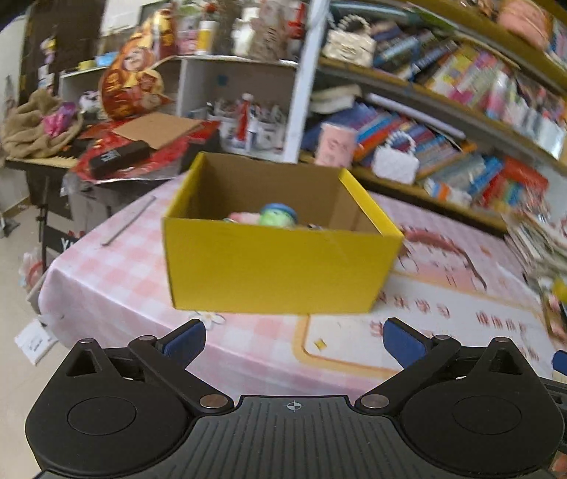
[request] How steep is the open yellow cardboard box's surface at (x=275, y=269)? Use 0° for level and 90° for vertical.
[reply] 90 degrees
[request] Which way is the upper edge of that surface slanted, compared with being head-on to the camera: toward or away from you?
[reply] toward
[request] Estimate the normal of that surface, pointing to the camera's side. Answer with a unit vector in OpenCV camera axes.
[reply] (0.11, 0.56, -0.82)
